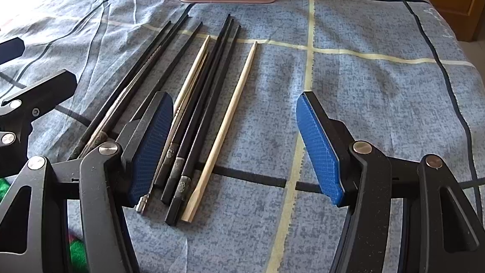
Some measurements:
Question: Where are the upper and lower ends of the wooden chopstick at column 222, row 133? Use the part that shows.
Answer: column 256, row 42 and column 185, row 221

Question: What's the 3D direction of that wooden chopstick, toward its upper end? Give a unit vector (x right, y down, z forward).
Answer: x=0.26, y=-0.83, z=0.50

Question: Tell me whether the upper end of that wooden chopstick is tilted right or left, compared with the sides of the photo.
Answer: right

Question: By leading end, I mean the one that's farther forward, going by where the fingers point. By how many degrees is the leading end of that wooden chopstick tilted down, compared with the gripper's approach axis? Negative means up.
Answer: -22

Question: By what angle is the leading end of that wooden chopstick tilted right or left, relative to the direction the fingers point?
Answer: right by 18°

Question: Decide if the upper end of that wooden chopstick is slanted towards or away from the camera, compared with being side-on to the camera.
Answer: away

